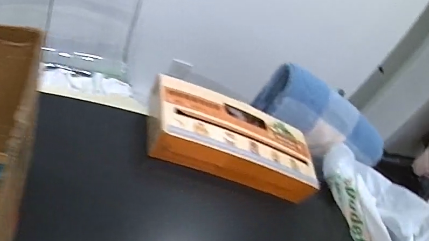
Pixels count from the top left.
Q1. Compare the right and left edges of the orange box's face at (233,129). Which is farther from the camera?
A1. Right

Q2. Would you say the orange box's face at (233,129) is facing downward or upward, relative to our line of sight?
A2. Up

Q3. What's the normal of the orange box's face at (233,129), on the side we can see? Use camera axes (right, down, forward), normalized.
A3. [0.50, -0.62, -0.60]

